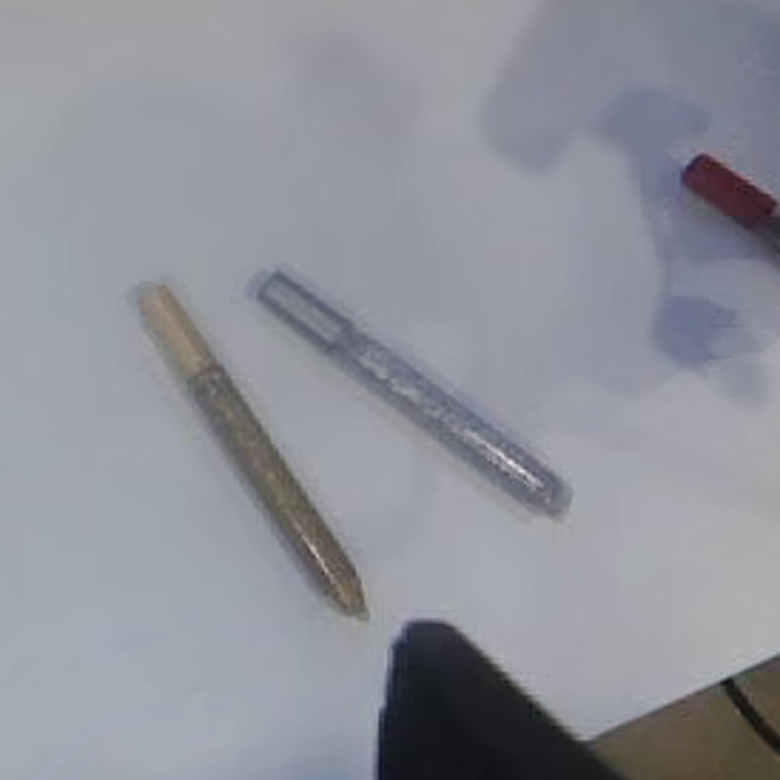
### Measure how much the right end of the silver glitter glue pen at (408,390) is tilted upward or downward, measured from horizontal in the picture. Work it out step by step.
Ends: right (567,508); left (258,278)
Result: Down by 37°

